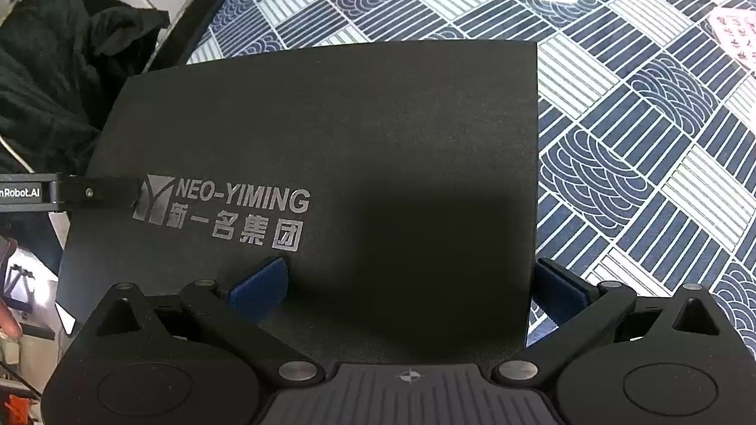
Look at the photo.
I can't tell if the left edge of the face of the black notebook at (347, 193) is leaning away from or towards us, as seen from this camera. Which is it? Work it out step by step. Normal (right, down, forward): (-0.33, -0.25, -0.91)
Result: Away.
